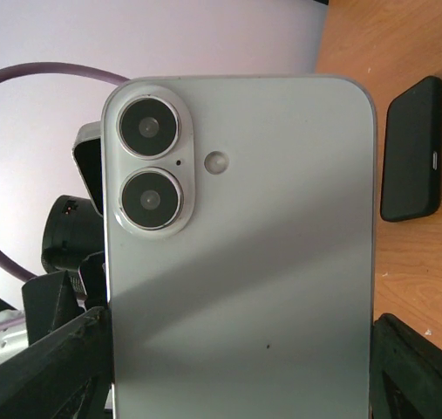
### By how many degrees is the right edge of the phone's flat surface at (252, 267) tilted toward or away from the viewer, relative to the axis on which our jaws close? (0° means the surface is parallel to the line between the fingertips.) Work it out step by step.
Normal (right, down, forward): [0.01, 0.06, -1.00]
Line between the fingertips: [1.00, -0.01, -0.07]
Result: away from the viewer by 5°

